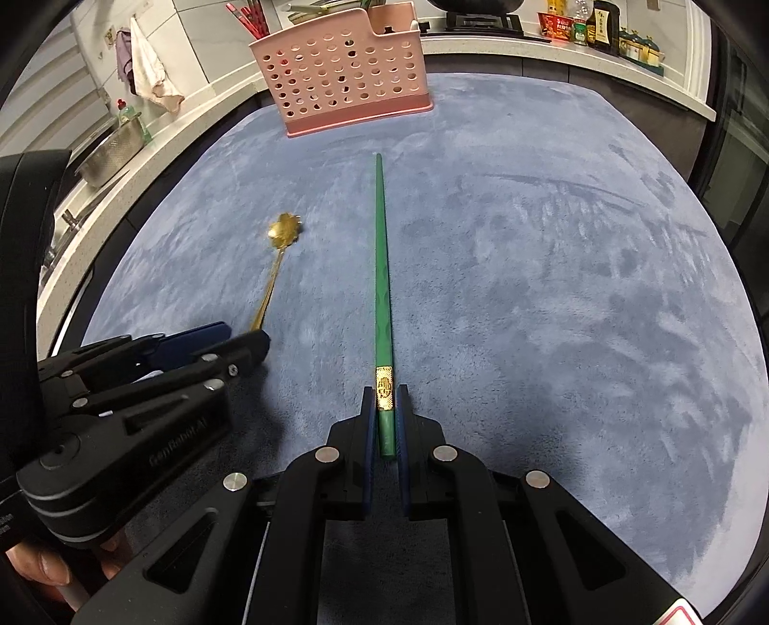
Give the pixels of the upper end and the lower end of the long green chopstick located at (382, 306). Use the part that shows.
(379, 154) and (386, 458)
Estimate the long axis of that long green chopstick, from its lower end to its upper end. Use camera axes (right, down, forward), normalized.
[-0.02, -0.83, 0.56]
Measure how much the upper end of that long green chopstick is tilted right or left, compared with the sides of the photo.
1° left
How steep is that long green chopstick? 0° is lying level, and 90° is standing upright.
2°
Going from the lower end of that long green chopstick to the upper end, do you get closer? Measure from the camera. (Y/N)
N
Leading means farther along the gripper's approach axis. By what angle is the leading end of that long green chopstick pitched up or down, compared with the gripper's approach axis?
43° up
